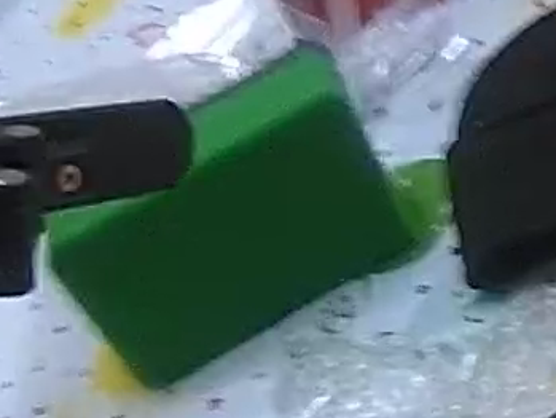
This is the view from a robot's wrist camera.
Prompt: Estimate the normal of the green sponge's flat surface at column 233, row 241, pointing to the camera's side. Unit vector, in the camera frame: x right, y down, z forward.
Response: (0.19, 0.58, -0.79)

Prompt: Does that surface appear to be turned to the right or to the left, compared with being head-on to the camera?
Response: right

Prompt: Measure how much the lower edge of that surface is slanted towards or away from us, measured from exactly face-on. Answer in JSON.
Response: {"direction": "away", "degrees": 38}

